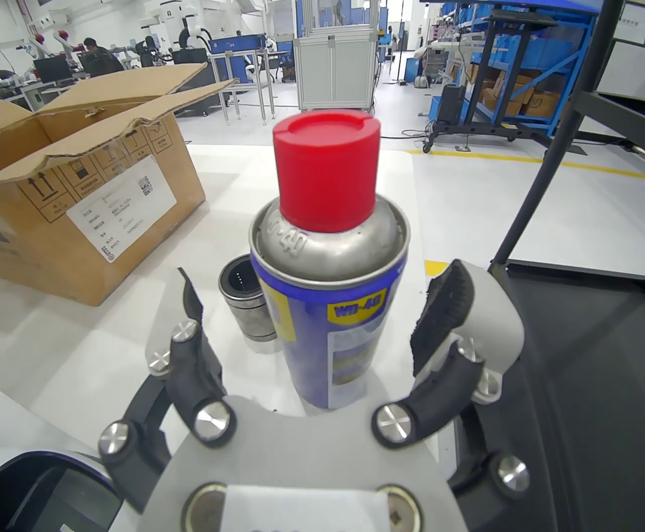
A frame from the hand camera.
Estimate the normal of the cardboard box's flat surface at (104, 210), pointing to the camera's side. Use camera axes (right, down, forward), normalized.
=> (0.97, 0.17, -0.18)
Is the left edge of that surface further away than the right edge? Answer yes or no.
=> no
